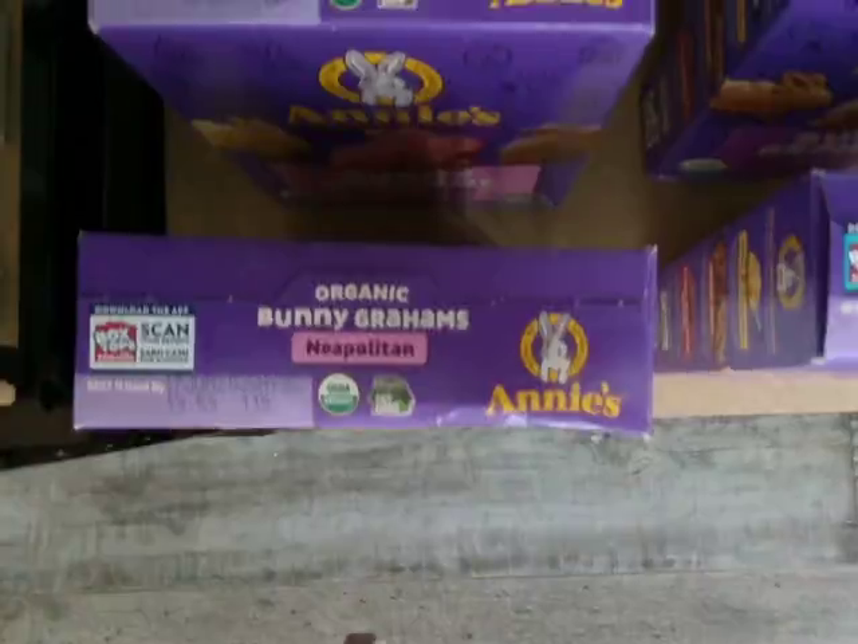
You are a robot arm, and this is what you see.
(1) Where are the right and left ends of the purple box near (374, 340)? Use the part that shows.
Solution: (654, 345) and (76, 336)
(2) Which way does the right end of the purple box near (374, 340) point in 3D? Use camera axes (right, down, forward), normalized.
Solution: (1.00, 0.01, -0.08)
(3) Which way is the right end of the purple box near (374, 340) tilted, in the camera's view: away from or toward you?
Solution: toward
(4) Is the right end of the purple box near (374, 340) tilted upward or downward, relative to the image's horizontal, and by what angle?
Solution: down by 1°
